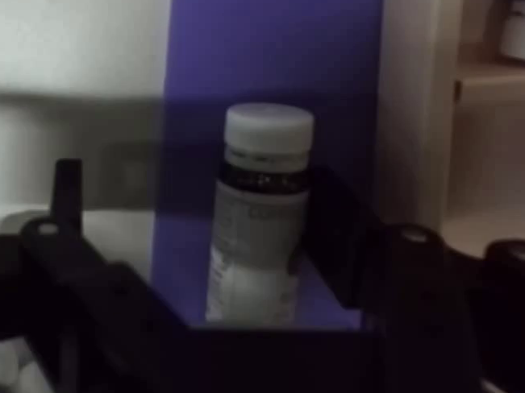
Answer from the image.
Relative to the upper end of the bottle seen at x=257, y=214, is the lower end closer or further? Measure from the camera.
Further
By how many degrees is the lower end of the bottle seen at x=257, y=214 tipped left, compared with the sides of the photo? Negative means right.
5
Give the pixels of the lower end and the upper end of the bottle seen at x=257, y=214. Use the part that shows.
x=246, y=330 and x=268, y=103
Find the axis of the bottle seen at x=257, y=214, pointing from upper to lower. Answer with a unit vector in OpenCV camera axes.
[-0.10, 0.95, 0.28]
